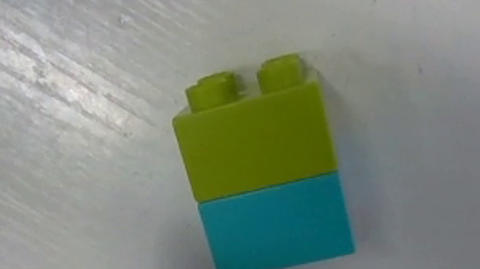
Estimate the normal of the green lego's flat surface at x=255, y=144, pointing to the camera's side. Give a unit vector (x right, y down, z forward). [-0.13, 0.14, -0.98]
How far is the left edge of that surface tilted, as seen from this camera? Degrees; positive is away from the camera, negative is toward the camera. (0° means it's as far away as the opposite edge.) 6
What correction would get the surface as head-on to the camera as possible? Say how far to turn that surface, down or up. Turn it up by 9°
